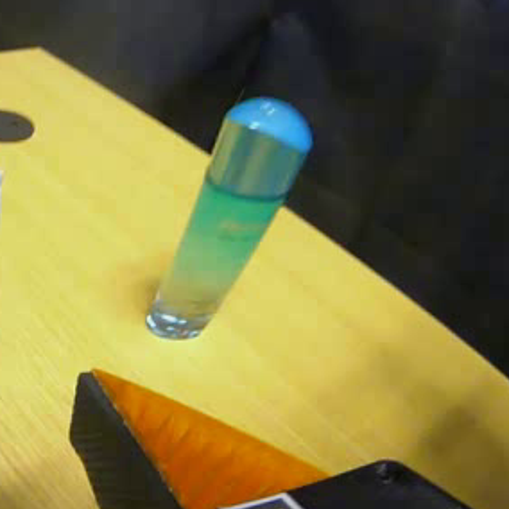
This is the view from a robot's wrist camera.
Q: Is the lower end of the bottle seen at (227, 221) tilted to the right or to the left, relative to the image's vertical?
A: Left.
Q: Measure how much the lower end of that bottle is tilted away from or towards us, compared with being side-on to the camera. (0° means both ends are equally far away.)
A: Away by 40 degrees.
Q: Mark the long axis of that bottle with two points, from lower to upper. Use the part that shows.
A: (163, 338) and (279, 100)
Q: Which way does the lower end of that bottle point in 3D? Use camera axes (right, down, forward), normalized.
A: x=-0.36, y=0.69, z=0.63
